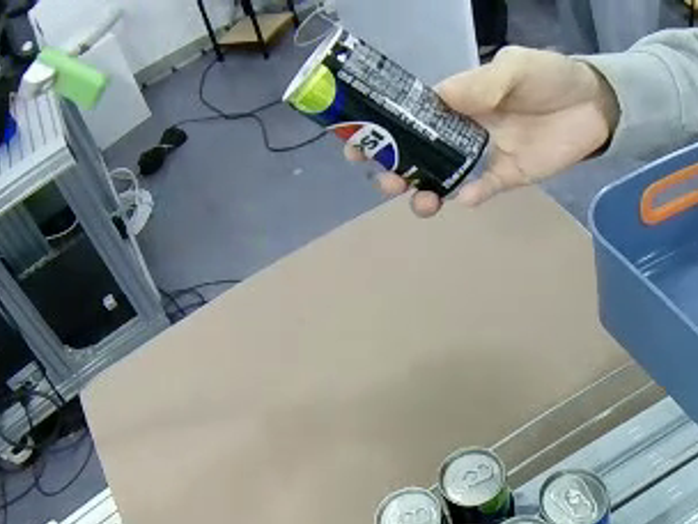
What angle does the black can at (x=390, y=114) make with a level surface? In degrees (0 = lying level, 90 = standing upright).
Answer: 54 degrees
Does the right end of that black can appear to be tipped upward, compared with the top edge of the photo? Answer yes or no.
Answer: No
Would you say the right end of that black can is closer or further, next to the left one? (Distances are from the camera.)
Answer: Further
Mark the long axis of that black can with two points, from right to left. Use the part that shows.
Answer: (x=467, y=175) and (x=312, y=56)
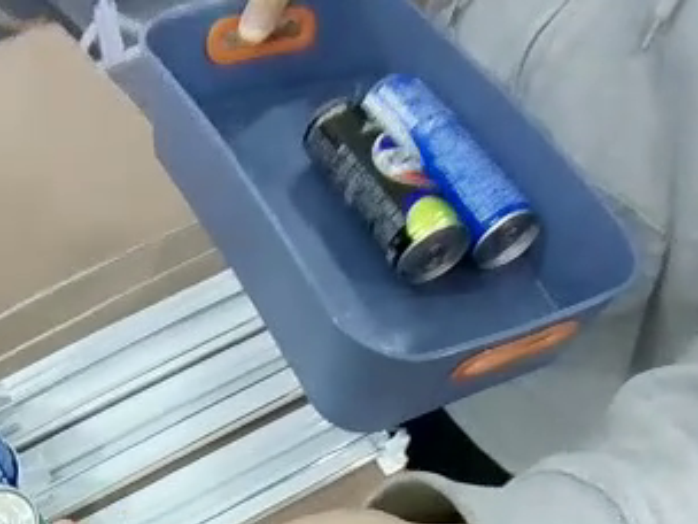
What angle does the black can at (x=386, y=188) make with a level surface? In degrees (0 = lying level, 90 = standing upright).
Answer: 0 degrees
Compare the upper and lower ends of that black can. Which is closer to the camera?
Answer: Lower
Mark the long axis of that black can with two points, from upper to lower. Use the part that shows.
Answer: (x=319, y=110) and (x=449, y=270)
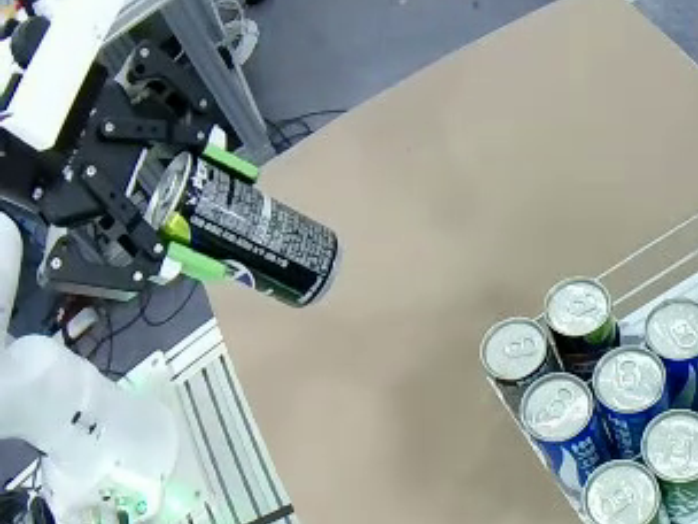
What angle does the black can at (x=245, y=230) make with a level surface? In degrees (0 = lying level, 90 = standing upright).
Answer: 63 degrees
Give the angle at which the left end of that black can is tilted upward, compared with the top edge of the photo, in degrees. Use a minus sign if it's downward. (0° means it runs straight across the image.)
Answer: 31
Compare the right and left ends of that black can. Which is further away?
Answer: Right
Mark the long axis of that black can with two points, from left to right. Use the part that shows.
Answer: (x=161, y=178) and (x=331, y=282)
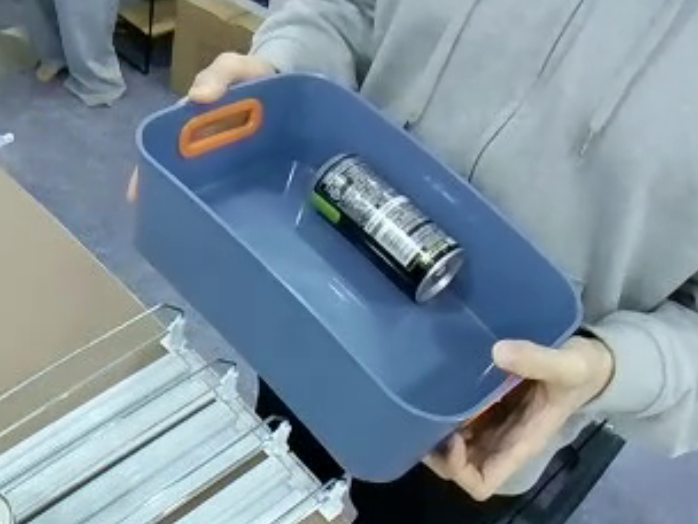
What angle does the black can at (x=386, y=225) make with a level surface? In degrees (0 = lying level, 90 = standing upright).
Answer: 0 degrees
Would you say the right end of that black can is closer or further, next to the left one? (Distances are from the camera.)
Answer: Closer
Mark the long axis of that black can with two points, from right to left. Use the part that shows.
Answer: (x=450, y=282) and (x=320, y=170)
